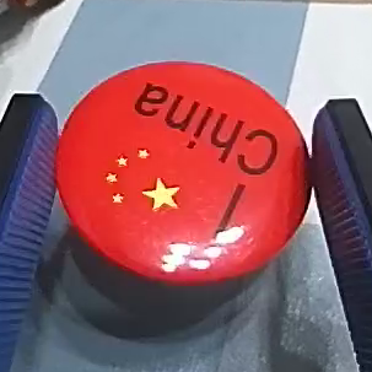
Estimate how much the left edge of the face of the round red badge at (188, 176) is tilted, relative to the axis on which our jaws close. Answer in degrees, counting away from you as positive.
-4

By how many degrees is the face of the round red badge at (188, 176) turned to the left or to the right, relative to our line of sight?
right by 5°

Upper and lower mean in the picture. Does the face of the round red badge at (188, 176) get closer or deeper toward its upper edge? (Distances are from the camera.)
deeper

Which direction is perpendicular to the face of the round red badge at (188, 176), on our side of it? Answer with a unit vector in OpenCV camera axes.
x=0.08, y=-0.44, z=-0.90

